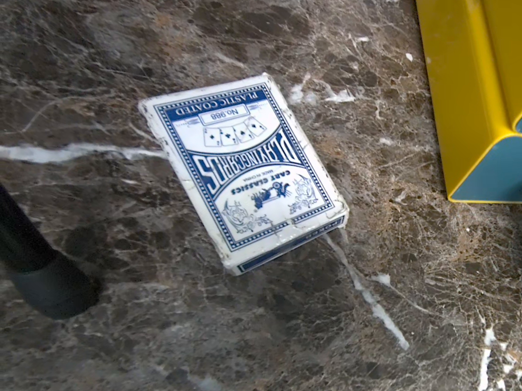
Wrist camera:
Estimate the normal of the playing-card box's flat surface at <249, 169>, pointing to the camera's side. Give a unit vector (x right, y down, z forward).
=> [-0.10, -0.45, -0.89]
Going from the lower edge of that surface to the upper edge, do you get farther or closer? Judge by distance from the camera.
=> Farther.
